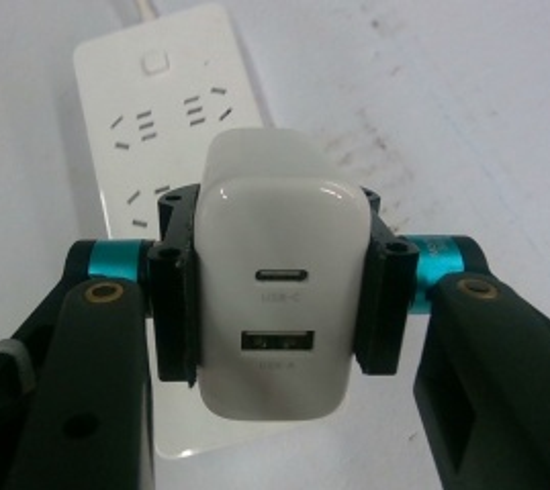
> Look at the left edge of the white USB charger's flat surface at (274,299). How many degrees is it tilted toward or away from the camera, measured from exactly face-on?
toward the camera by 5°
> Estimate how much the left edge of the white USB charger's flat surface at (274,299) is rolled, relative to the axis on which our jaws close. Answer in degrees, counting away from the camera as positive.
1
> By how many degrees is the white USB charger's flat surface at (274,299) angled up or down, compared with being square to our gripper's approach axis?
down by 2°
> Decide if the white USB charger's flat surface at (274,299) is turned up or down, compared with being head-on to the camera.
down
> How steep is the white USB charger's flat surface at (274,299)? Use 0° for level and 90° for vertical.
33°
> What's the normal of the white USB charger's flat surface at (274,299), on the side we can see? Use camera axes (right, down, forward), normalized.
x=0.08, y=0.35, z=-0.94
